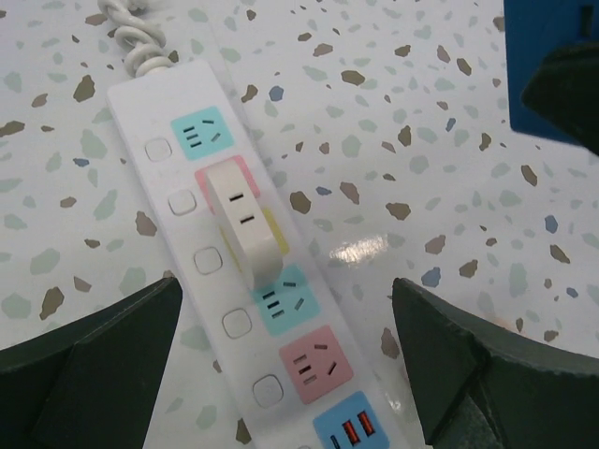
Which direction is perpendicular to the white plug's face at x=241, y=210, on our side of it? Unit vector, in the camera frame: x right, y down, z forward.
x=0.14, y=-0.35, z=-0.93

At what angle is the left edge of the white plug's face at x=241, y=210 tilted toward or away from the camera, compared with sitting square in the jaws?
8 degrees toward the camera

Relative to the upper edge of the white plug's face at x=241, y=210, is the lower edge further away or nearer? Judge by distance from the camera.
Nearer

